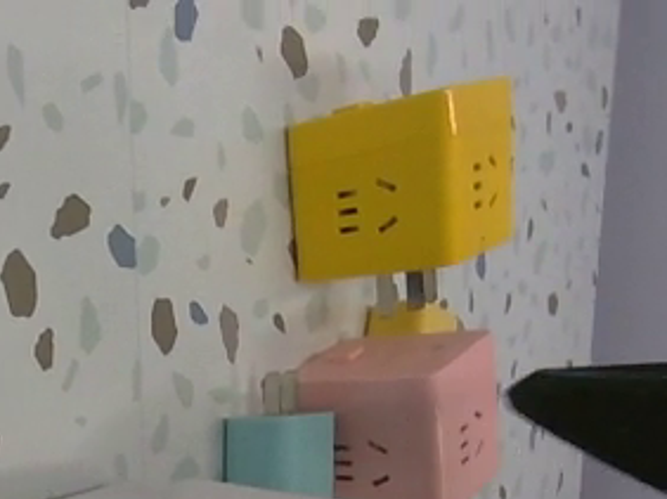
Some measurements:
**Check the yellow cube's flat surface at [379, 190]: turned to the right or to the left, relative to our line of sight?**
Left.

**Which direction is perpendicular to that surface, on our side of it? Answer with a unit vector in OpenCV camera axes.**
(-0.41, 0.15, -0.90)

